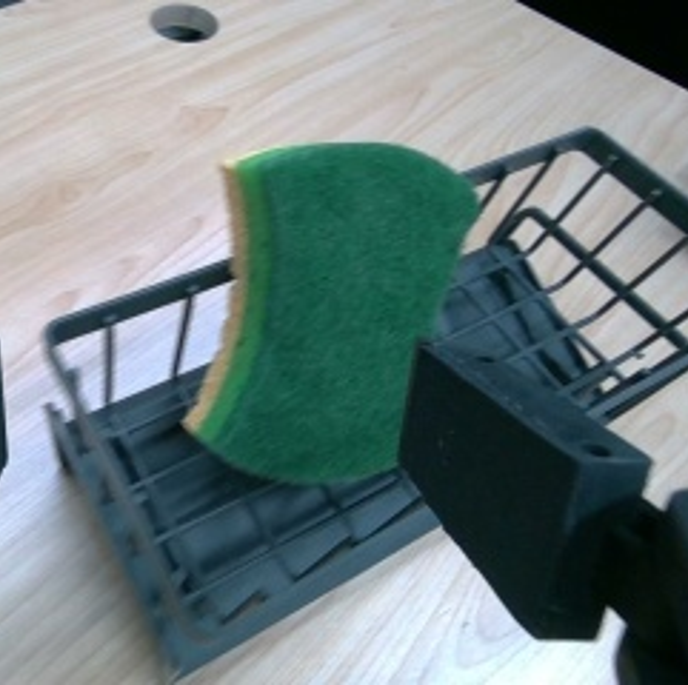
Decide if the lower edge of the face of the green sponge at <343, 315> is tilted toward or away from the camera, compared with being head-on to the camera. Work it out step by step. Normal (right, down, forward): (0.58, 0.28, -0.77)
Result: Away from the camera
